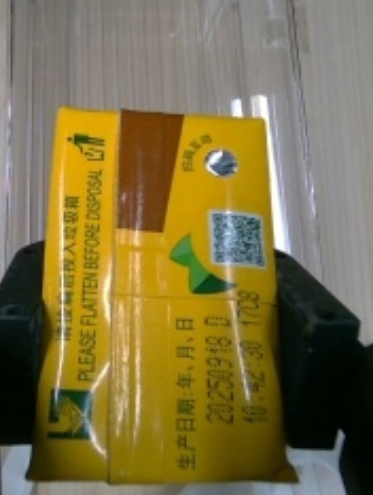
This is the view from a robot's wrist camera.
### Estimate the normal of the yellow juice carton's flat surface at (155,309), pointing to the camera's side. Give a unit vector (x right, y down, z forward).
[0.16, -0.25, -0.96]

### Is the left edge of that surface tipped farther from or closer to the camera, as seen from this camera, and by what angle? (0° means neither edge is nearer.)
6 deg closer

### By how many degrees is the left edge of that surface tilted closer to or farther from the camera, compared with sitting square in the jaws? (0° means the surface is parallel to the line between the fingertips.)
1 deg farther

